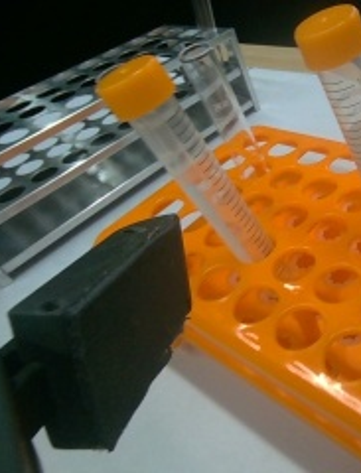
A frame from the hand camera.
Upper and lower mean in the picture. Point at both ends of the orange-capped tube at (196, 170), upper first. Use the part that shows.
(119, 66) and (262, 259)

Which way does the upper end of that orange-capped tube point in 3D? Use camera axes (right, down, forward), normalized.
(-0.55, -0.64, -0.53)

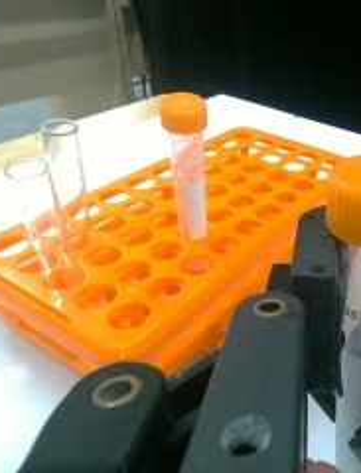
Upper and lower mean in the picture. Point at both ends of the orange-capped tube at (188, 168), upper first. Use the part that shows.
(181, 93) and (195, 239)

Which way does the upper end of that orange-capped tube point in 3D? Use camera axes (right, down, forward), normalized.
(-0.09, -0.70, -0.71)

